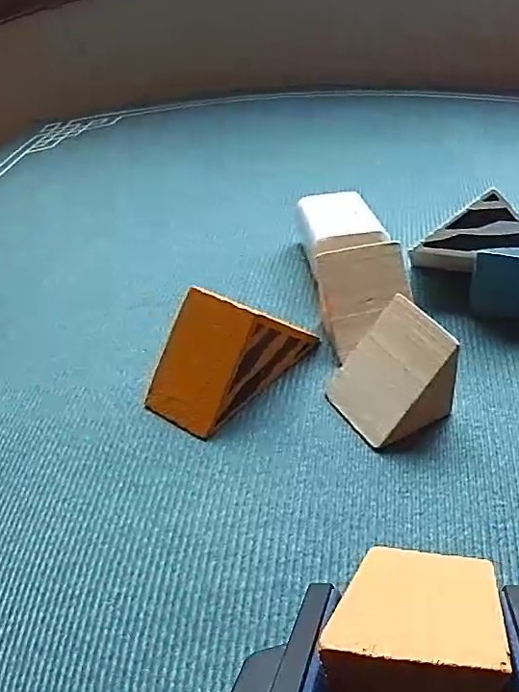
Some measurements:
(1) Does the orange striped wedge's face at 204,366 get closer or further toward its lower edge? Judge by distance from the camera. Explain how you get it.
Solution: Normal (right, down, forward): (-0.51, -0.17, -0.84)
Result: closer
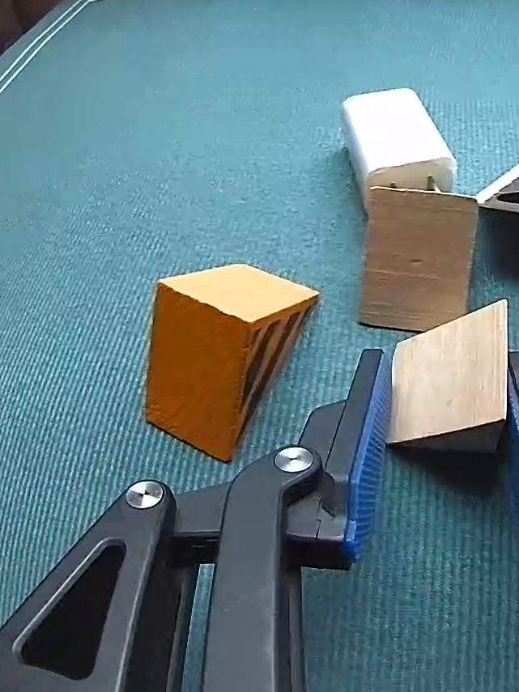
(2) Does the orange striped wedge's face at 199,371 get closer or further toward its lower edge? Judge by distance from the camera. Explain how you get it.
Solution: Normal (right, down, forward): (-0.48, 0.27, -0.84)
Result: further
